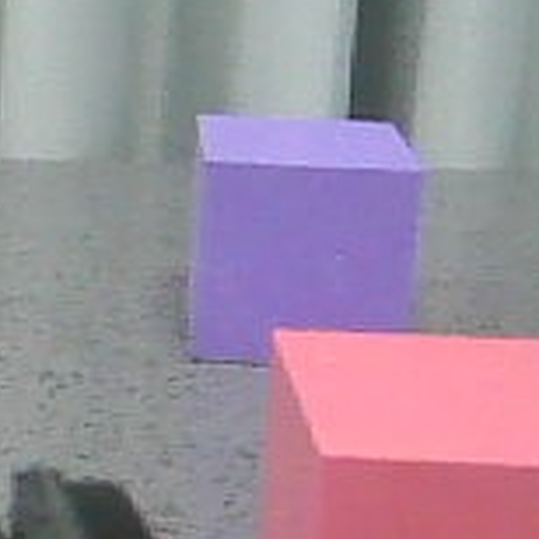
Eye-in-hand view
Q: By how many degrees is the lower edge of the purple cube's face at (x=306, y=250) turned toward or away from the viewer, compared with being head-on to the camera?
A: 18 degrees away
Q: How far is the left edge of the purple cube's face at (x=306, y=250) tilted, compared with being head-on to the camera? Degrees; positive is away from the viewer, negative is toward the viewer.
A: -6
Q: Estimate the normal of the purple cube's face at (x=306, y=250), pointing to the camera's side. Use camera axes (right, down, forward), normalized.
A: x=0.08, y=0.32, z=-0.95
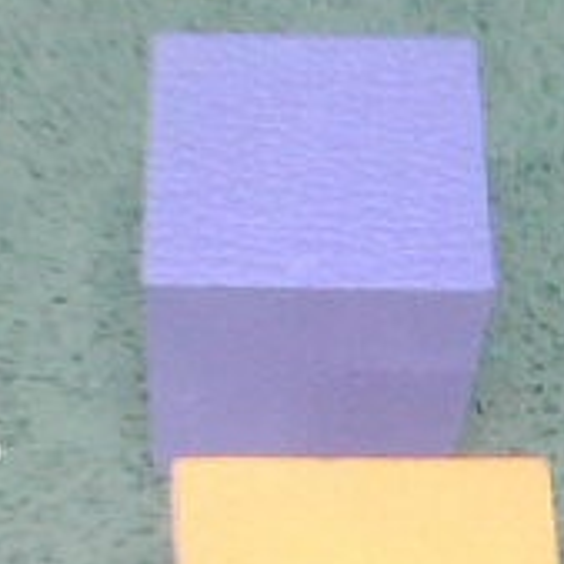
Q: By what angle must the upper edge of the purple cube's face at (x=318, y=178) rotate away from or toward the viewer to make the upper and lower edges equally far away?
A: turn it 43 degrees toward the viewer
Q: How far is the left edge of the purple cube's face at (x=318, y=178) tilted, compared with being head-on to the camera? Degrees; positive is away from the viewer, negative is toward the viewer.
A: -4
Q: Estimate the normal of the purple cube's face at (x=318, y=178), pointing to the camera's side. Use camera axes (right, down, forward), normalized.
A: x=0.04, y=-0.63, z=-0.77
